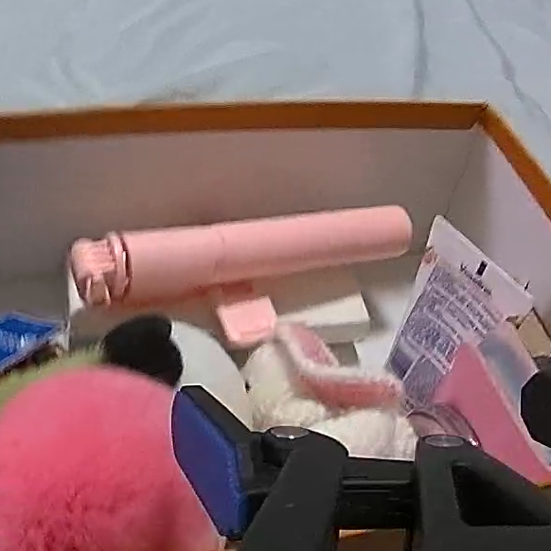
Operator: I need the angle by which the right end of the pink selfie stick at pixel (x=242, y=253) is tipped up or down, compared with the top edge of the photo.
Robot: up by 9 degrees
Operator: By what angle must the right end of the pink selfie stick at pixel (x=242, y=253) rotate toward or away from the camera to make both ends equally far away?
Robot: turn it toward the camera by 22 degrees
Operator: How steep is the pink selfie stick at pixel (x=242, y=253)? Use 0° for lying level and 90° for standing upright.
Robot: 1 degree
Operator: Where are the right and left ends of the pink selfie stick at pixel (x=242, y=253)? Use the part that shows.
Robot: (x=411, y=224) and (x=71, y=280)
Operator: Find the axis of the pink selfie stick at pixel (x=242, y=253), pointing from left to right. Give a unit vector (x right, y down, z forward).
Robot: (0.91, -0.16, 0.39)
